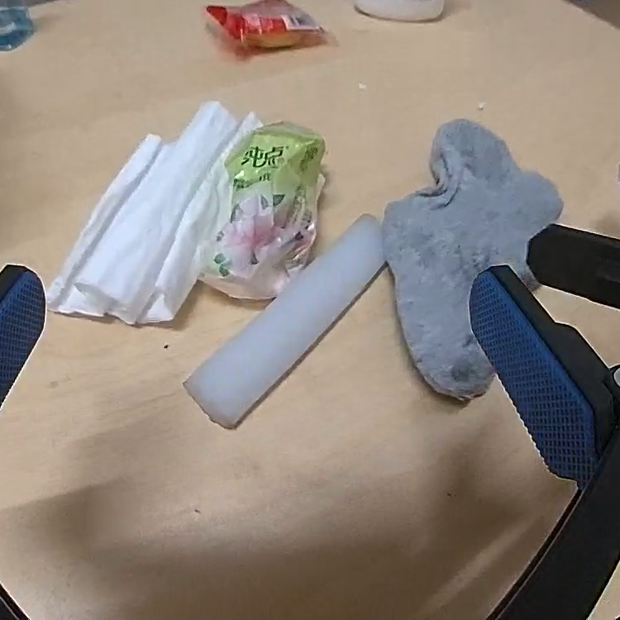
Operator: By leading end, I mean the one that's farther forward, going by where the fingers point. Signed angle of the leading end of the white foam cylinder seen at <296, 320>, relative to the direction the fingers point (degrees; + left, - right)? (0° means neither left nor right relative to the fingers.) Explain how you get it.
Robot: Ends: upper <384, 221>; lower <203, 412>
Axis, lower to upper (right, down, forward): [0.58, -0.64, 0.50]
Fingers: [-0.10, -0.60, 0.80]
Result: -42
